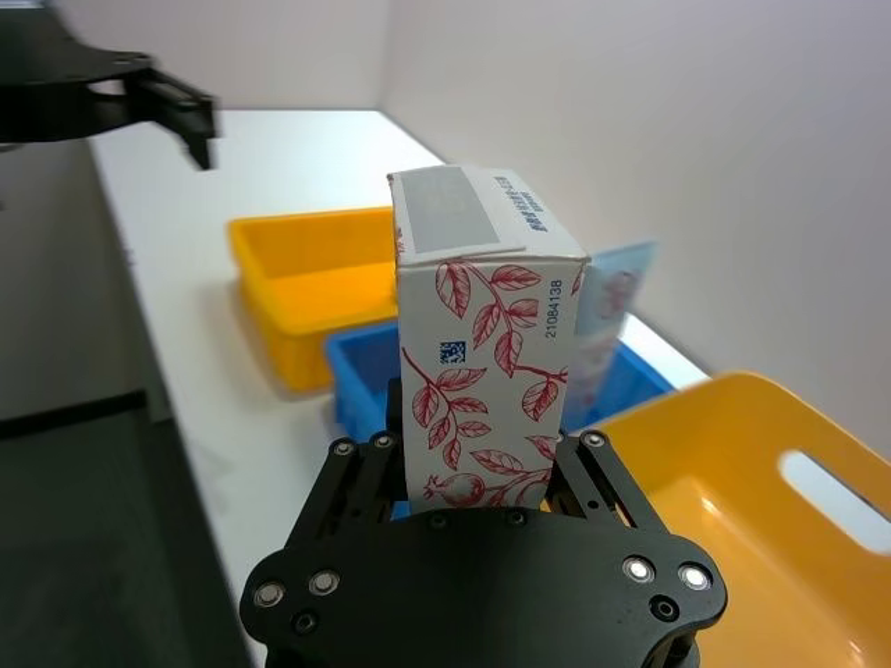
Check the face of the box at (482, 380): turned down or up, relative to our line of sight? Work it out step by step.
Normal (right, down, forward): x=0.07, y=0.49, z=-0.87
Result: down
